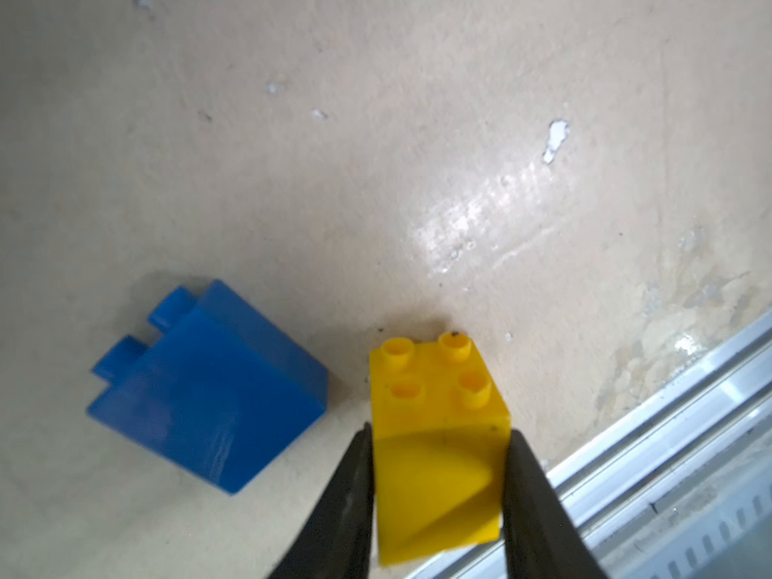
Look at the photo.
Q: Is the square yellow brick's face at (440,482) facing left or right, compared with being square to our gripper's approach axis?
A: Right
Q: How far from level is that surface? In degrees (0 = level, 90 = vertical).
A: 6°
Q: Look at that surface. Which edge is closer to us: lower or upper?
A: The upper edge
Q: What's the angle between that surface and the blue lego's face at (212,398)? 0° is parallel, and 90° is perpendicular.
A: 6°
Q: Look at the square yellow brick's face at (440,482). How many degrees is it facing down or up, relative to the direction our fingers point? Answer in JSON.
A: {"direction": "up", "degrees": 13}
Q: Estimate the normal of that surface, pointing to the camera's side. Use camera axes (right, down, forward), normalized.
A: (0.06, 0.34, -0.94)
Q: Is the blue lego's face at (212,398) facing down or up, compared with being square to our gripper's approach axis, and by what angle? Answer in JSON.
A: {"direction": "up", "degrees": 8}
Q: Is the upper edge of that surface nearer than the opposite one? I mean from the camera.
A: Yes
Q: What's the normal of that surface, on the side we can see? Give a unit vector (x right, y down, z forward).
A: (0.13, 0.41, -0.91)
